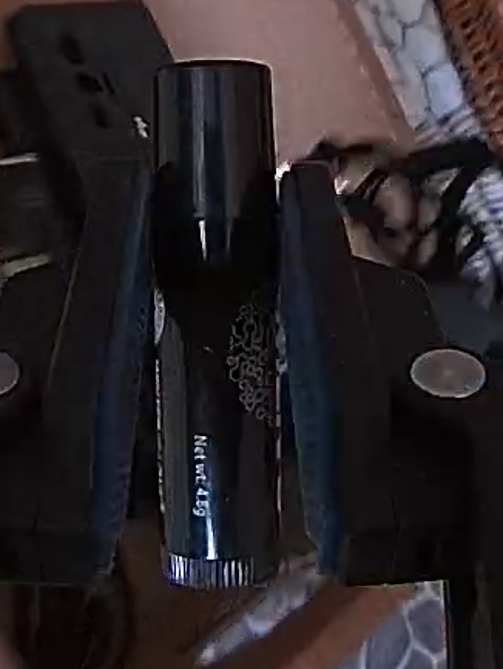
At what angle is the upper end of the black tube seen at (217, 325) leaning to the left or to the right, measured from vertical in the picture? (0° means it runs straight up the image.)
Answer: 1° to the left
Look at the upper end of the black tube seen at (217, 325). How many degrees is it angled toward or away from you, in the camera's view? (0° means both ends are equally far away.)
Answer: 2° toward me
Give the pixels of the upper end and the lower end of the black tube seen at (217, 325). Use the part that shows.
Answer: (214, 59) and (221, 587)
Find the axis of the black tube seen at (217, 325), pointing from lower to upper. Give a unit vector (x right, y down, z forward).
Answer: [-0.02, -1.00, -0.05]
